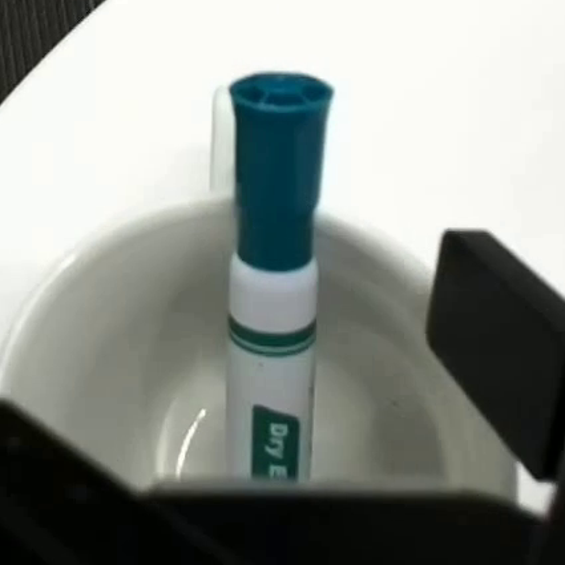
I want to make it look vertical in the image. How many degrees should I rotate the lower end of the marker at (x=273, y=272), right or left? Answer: turn it 2° right
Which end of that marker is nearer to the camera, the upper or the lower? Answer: upper
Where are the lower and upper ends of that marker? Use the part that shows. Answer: (x=265, y=479) and (x=280, y=73)
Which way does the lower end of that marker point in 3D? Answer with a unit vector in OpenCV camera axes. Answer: [-0.05, 0.84, 0.54]
